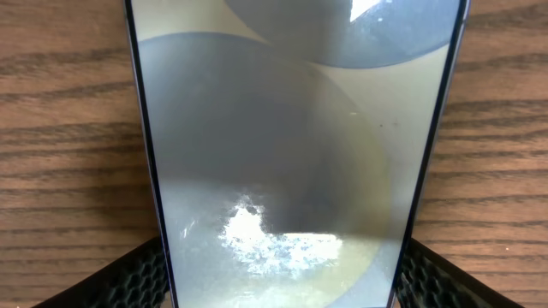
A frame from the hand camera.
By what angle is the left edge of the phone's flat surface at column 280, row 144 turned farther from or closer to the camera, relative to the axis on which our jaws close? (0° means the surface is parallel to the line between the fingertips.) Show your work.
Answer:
Normal (right, down, forward): (0.00, 0.39, -0.92)
Line between the fingertips: (1.00, 0.01, 0.00)
Result: 0°
